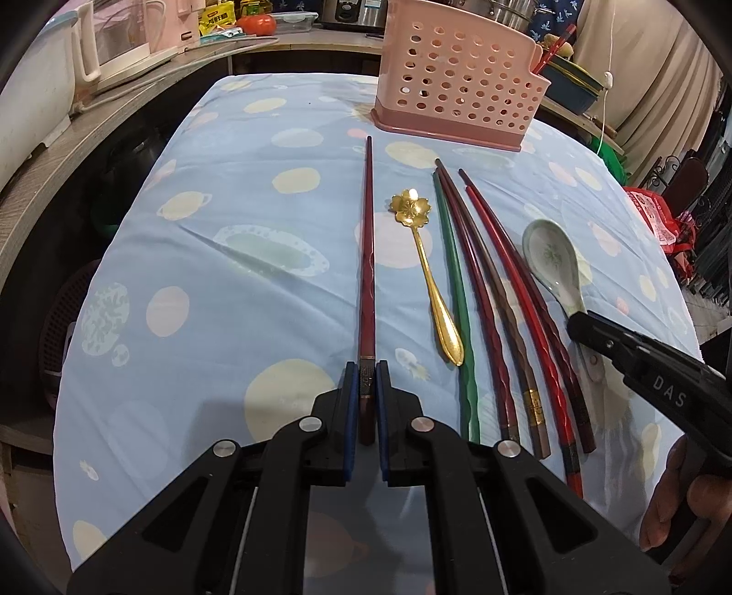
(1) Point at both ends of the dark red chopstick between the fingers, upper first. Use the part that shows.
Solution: <368, 136> and <366, 445>
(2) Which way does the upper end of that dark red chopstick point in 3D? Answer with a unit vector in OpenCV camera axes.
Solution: x=0.01, y=-0.87, z=0.50
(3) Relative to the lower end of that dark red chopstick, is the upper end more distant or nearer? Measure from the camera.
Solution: more distant
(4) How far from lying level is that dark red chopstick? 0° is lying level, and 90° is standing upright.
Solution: 0°
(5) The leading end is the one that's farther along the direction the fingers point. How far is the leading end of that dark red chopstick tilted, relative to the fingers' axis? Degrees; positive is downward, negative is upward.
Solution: -45
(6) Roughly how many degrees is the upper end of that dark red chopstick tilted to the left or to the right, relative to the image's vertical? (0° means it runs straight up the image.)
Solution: 0°
